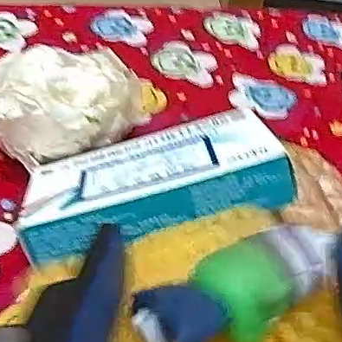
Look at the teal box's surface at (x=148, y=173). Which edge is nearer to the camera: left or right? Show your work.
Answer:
Normal (right, down, forward): x=-0.25, y=-0.85, z=-0.46
Result: right
